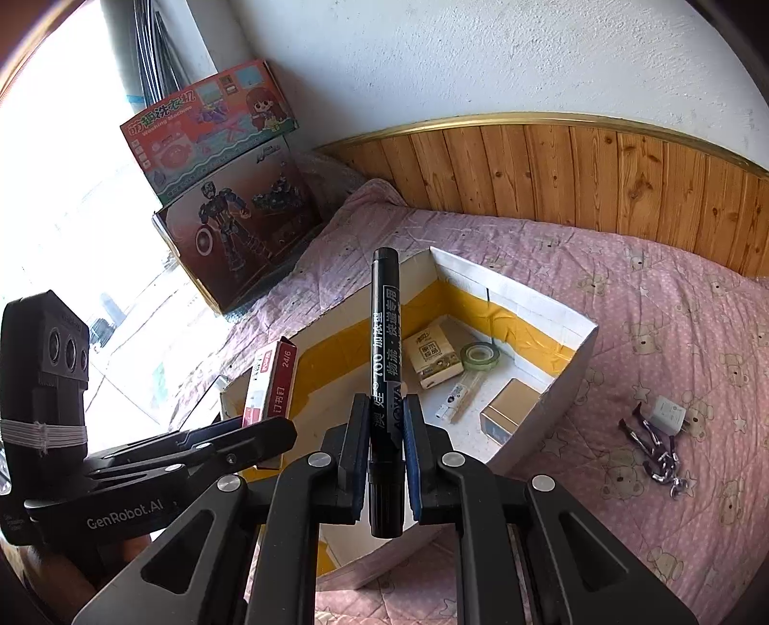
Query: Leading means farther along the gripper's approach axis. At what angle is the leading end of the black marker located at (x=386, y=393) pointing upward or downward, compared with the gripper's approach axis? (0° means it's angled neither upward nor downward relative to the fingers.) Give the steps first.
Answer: Ends: upper (x=385, y=247); lower (x=386, y=538)
Axis, lower to upper (right, down, forward): [0.00, -0.90, 0.44]
Fingers: [0.00, -0.21, 0.98]
Result: 51° up
